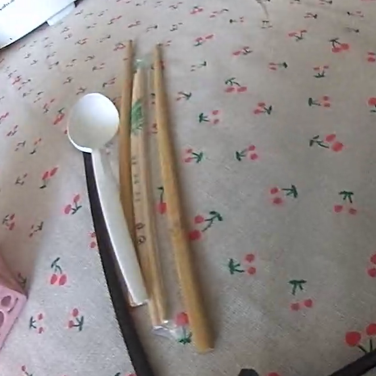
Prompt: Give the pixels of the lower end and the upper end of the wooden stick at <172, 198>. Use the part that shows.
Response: <206, 351> and <158, 44>

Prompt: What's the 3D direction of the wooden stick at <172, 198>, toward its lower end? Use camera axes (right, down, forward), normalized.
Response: (0.16, 0.76, -0.63)

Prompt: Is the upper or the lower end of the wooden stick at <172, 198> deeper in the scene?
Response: the upper end

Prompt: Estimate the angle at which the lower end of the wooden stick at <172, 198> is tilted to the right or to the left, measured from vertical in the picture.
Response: 9° to the right

